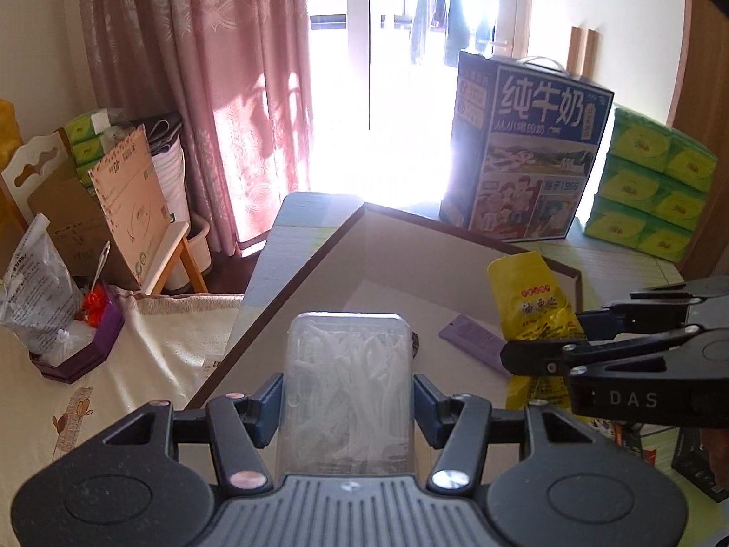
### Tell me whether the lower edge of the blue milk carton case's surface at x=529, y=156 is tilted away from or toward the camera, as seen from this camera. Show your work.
Normal (right, down, forward): x=0.20, y=0.67, z=-0.72
Result: away

